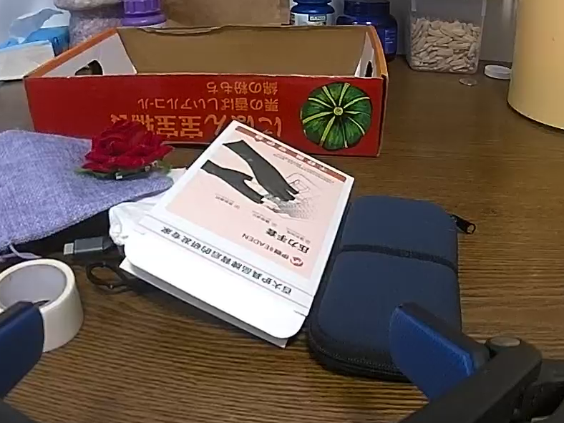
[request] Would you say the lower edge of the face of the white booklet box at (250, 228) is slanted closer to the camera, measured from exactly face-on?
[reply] yes
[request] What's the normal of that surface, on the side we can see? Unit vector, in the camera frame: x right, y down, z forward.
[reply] [0.34, -0.75, -0.57]
